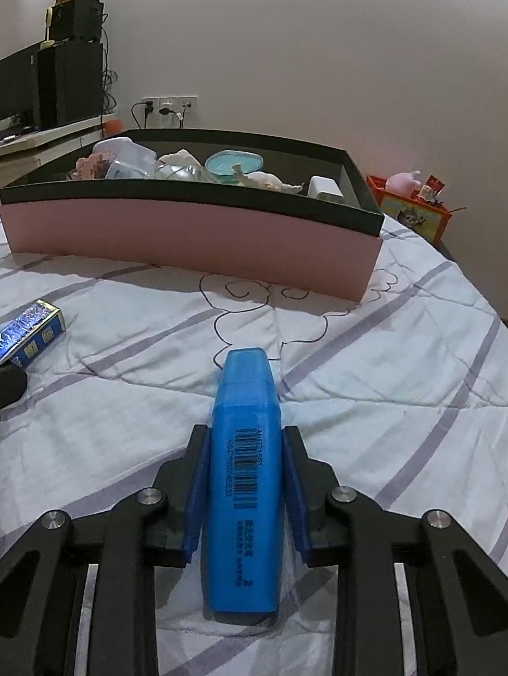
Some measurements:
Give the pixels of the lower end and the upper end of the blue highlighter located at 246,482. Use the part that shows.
244,613 and 247,347
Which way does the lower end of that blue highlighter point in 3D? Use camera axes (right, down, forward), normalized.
(0.01, 0.78, -0.63)
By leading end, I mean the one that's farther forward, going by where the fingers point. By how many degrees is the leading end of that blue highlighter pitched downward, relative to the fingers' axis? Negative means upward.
-40
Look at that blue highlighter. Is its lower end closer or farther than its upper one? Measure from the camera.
Closer.
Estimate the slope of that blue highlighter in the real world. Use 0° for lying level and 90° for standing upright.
7 deg.
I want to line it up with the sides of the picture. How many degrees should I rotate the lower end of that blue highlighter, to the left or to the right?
Turn it right by 1 deg.
